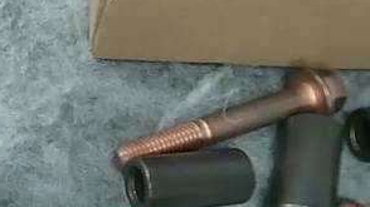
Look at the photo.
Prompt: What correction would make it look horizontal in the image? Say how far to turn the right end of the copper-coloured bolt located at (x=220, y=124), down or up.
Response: Turn it down by 19 degrees.

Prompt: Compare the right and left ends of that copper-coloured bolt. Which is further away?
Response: Right.

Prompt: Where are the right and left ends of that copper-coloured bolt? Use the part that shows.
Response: (x=343, y=83) and (x=114, y=160)

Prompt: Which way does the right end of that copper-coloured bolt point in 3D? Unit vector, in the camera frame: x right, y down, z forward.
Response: x=0.88, y=-0.30, z=0.37

